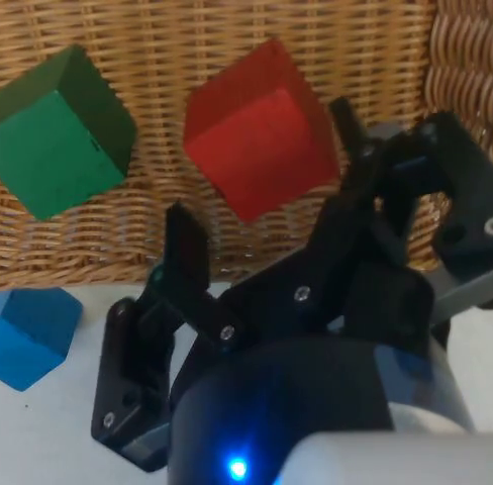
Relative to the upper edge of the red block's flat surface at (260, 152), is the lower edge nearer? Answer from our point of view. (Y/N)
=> N
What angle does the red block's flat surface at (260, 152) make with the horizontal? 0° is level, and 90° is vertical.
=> 2°.
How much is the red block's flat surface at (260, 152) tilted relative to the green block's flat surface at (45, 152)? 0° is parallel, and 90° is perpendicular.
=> 3°.
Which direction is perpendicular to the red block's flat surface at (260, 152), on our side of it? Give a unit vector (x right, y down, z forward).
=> (-0.03, 0.63, -0.77)
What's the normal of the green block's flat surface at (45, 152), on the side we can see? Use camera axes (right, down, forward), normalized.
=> (0.02, 0.61, -0.79)
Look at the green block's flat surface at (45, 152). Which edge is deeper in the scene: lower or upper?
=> Lower.
